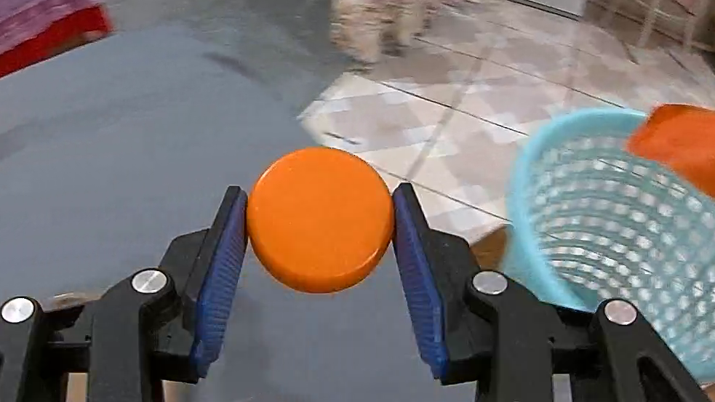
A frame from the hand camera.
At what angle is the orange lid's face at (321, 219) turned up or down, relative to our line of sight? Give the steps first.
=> Normal (right, down, forward): x=0.07, y=-0.46, z=-0.89
Result: Up by 25 deg.
